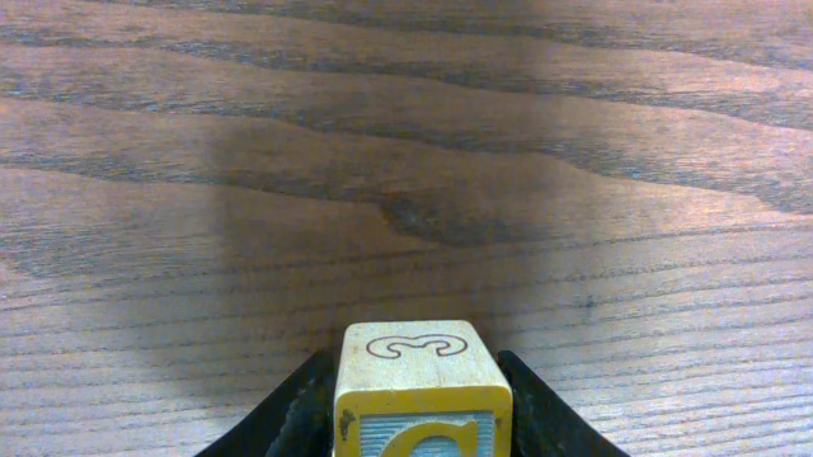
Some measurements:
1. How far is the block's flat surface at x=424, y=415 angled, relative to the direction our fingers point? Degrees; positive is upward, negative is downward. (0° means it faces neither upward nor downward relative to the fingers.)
22
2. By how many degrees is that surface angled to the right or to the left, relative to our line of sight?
8 degrees to the right.
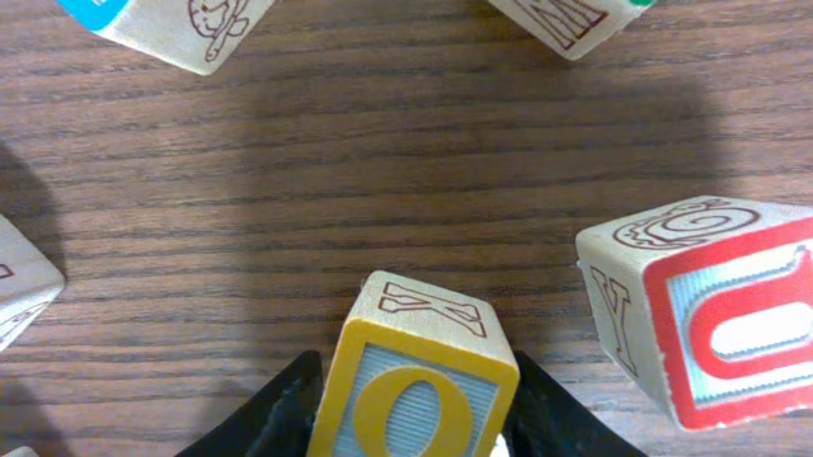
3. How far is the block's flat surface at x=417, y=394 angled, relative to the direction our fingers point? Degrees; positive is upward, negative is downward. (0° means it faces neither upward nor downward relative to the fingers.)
22
